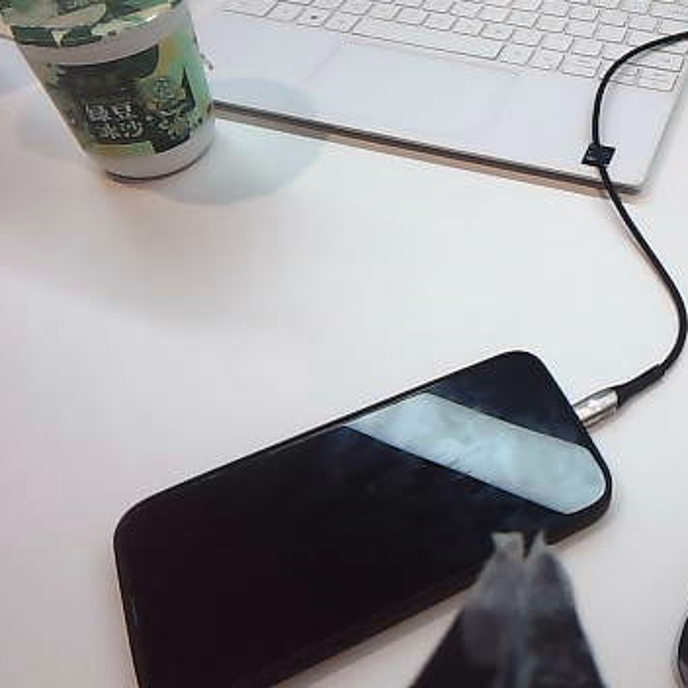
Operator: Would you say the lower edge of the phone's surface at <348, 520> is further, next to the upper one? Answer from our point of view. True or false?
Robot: False
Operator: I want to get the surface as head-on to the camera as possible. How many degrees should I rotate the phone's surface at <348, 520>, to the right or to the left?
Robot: Turn it right by 12°
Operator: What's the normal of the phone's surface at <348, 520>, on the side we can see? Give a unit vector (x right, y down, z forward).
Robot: (-0.18, -0.62, -0.76)
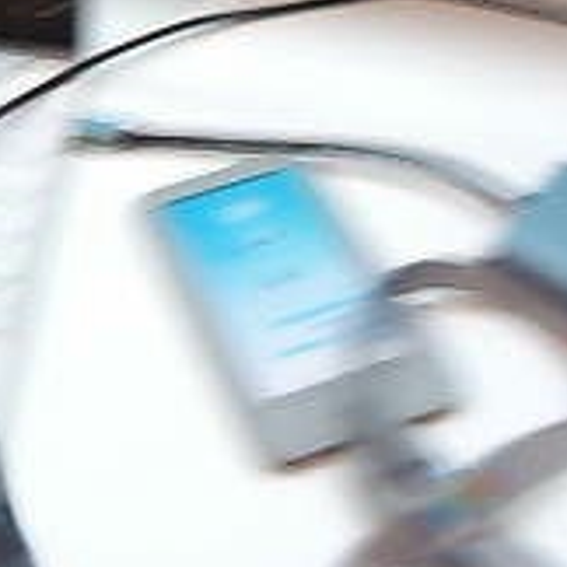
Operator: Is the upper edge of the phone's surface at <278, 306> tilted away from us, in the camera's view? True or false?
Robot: True
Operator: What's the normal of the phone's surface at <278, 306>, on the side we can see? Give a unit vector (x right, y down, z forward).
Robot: (0.04, -0.65, -0.76)
